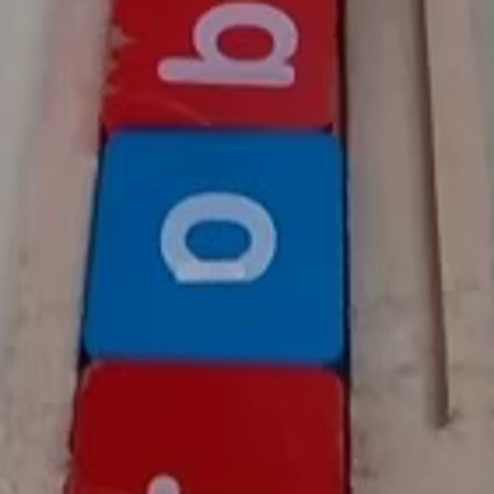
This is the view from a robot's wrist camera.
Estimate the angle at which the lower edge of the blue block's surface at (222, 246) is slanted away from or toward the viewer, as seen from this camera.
Toward by 25°.
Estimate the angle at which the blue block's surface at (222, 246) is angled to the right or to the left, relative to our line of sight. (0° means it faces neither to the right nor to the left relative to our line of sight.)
Left by 4°.
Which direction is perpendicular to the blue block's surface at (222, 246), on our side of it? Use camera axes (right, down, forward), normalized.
[-0.04, -0.43, -0.90]
